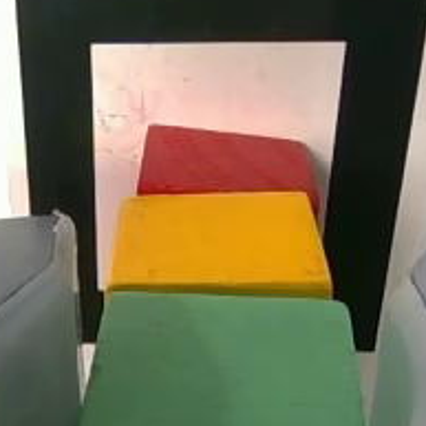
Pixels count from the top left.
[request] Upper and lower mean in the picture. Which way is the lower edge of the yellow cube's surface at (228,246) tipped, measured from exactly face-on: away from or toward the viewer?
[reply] Toward the viewer
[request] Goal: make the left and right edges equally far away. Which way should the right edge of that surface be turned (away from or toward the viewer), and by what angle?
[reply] Turn it 2 degrees away from the viewer
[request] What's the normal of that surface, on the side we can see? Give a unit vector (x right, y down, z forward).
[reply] (-0.03, -0.89, -0.45)
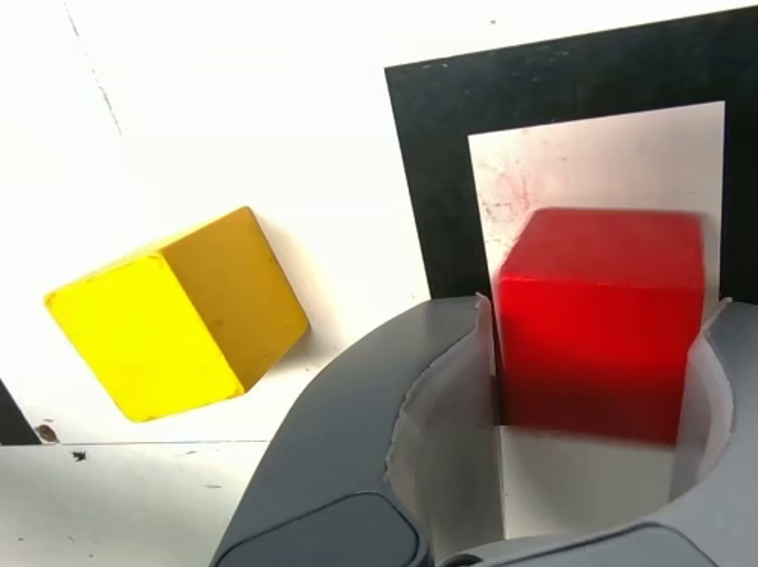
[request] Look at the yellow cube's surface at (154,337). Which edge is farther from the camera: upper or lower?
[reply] The lower edge
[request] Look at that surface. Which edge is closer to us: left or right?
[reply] The right edge
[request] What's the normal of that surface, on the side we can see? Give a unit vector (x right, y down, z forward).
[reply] (-0.29, 0.37, -0.88)
